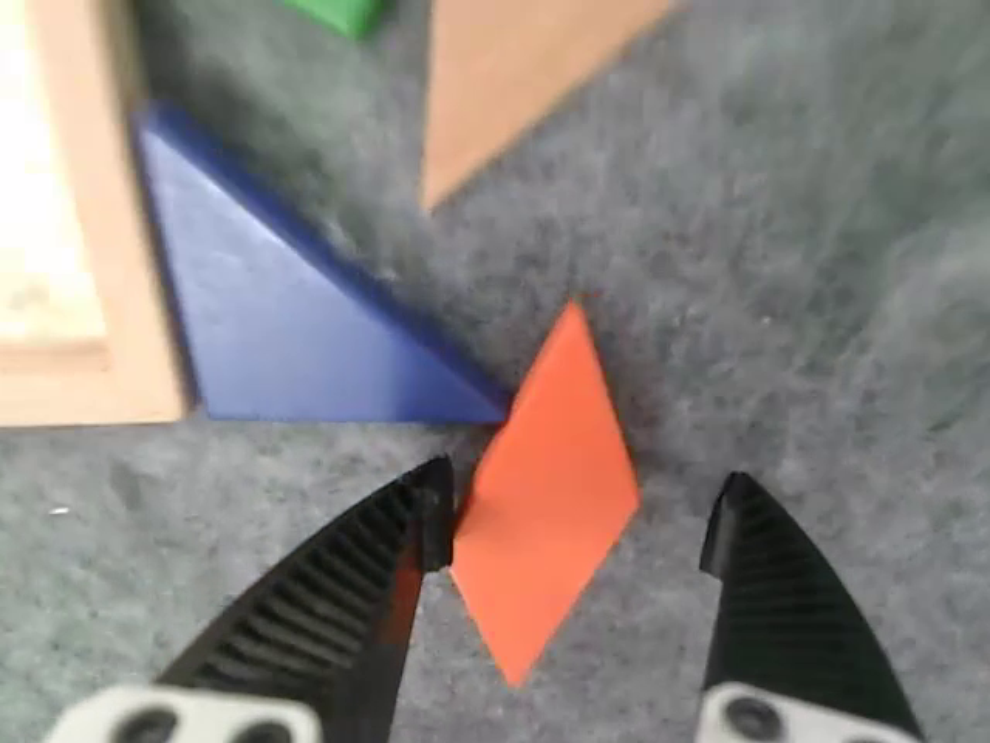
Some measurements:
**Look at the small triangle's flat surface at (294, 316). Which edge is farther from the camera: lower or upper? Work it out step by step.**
Normal (right, down, forward): (0.00, 0.44, -0.90)
Result: Lower.

